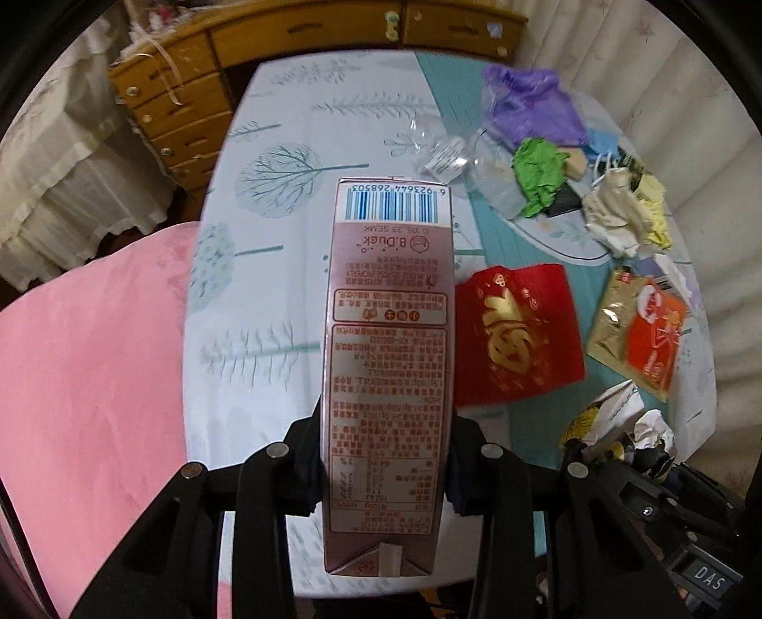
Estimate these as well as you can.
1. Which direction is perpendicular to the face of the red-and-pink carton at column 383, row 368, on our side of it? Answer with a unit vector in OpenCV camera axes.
x=-0.06, y=-0.15, z=-0.99
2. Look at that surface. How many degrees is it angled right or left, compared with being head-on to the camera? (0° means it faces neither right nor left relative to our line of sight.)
Left by 3°
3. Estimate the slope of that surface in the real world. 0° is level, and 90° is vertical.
11°
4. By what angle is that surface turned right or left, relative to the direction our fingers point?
Left by 5°
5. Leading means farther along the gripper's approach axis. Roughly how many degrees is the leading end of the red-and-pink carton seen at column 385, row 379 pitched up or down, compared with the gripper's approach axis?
Up by 69°
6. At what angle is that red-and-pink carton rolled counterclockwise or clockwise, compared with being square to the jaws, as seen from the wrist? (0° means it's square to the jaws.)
Clockwise by 3°
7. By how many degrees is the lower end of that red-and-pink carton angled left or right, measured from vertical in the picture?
Left by 3°
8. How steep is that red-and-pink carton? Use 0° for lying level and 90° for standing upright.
9°
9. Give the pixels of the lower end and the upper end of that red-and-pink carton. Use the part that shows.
column 371, row 577 and column 395, row 178
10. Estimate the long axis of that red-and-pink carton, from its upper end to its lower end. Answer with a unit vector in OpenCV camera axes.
x=-0.06, y=0.99, z=-0.14
